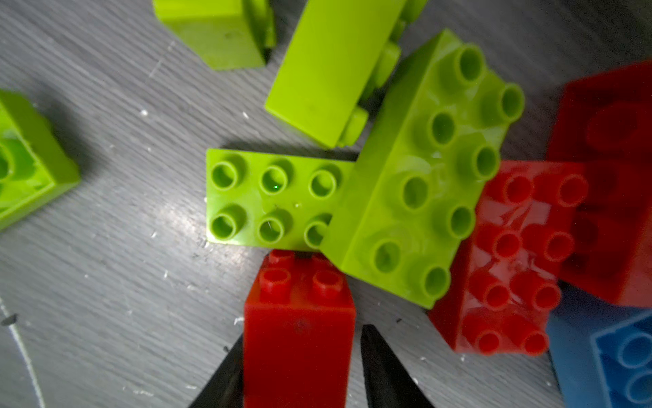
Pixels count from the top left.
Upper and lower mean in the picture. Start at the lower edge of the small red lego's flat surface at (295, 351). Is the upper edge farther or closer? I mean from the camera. closer
